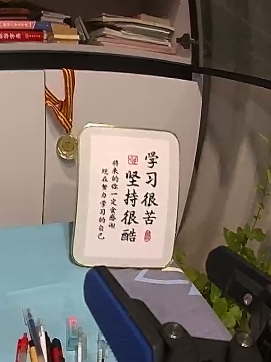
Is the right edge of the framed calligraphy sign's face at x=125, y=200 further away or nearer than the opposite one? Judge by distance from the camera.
Further away.

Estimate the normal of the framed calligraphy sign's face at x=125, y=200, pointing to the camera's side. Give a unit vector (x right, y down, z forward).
(0.28, -0.04, -0.96)

